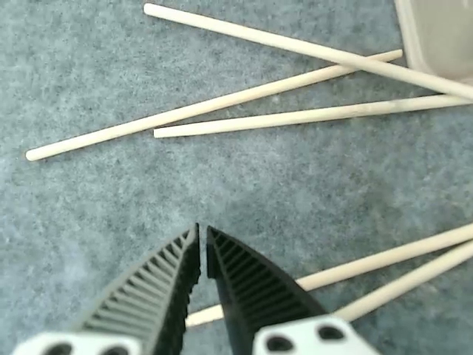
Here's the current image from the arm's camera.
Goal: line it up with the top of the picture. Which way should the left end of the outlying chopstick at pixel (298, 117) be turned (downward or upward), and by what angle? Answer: turn it 6° up
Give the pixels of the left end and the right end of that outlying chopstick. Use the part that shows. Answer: (153, 133) and (472, 98)
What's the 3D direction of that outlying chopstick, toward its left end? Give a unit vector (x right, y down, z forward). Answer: [-0.99, 0.10, 0.05]
